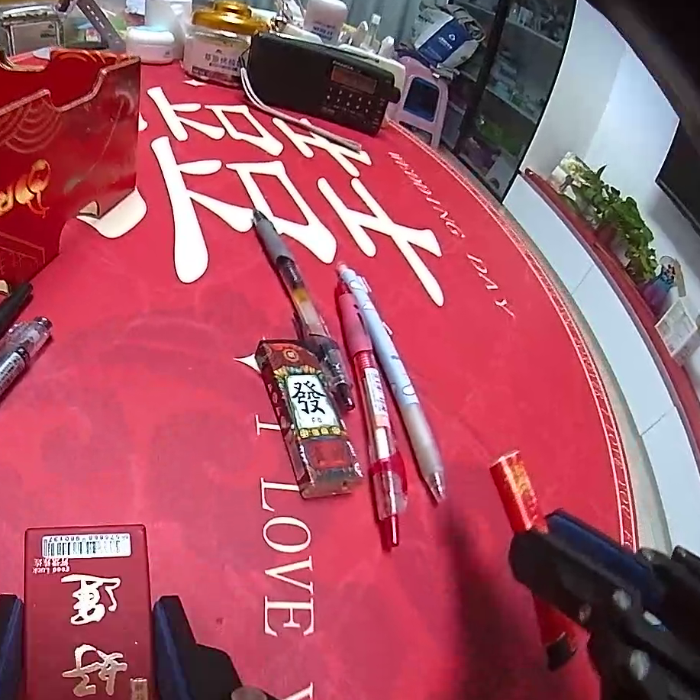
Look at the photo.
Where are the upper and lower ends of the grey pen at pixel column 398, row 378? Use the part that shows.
column 342, row 262 and column 439, row 500
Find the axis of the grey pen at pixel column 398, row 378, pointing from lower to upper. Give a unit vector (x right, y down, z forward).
[-0.30, -0.77, 0.57]
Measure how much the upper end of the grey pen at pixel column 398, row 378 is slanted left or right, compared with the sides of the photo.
22° left
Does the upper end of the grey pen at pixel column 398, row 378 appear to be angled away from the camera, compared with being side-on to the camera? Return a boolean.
true
